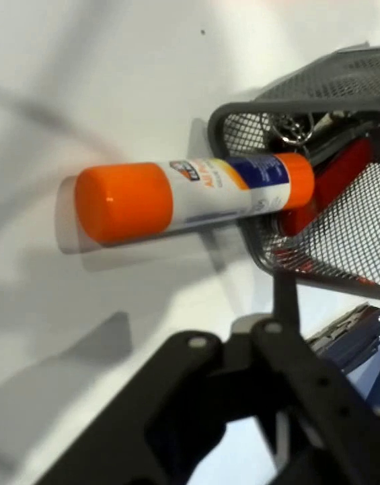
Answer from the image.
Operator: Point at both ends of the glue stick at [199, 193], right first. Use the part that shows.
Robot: [314, 178] and [76, 209]
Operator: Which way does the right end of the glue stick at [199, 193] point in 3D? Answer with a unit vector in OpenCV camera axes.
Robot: x=0.79, y=-0.17, z=0.59
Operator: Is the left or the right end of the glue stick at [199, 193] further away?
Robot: Right.
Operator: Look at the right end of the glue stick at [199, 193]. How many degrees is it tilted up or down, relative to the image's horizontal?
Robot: 7° up.
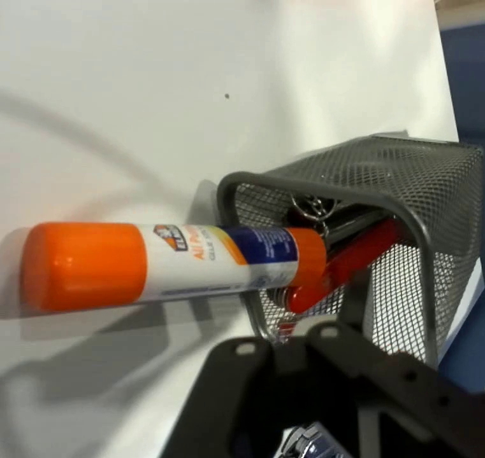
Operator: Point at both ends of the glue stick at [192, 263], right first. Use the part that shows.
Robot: [326, 260] and [21, 266]
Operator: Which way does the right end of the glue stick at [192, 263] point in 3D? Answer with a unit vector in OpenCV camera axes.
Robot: x=0.80, y=0.04, z=0.60
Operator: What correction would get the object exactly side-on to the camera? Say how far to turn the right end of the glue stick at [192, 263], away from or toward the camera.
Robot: Turn it 34° toward the camera.
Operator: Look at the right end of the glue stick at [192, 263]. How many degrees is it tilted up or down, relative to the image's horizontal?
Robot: 1° up.
